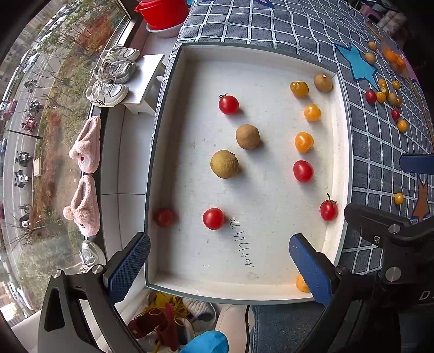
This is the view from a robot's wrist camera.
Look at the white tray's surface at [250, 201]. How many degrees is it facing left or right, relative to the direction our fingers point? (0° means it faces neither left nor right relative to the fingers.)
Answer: 3° left
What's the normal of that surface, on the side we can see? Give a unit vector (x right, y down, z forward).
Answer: (-0.05, -0.07, -1.00)
